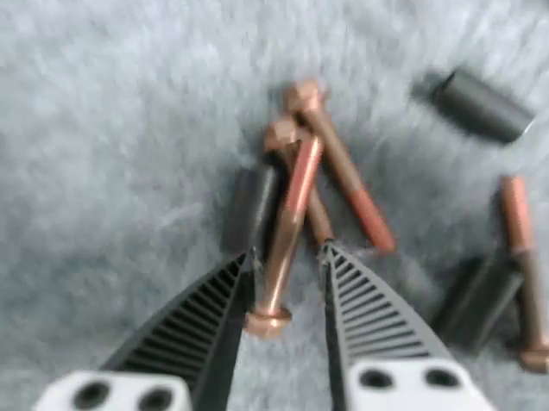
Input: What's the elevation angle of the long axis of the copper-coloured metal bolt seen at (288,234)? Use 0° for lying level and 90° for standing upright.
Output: 4 degrees.
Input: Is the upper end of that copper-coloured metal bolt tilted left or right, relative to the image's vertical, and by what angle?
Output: 14 degrees right.
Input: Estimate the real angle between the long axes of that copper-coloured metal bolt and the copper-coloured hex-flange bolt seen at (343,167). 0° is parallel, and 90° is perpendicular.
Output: 42 degrees.
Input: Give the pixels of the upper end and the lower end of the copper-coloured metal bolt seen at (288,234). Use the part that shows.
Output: (311,135) and (263,336)
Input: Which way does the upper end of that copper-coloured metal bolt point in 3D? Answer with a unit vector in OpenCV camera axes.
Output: x=0.24, y=-0.97, z=0.01
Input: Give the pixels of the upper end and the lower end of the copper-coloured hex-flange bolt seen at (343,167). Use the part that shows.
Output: (298,81) and (388,252)
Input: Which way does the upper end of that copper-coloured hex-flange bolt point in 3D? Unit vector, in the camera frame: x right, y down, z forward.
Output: x=-0.47, y=-0.88, z=-0.01
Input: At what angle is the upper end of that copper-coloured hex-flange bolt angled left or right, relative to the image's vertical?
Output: 28 degrees left.
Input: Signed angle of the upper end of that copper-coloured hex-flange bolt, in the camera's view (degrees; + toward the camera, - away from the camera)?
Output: 1
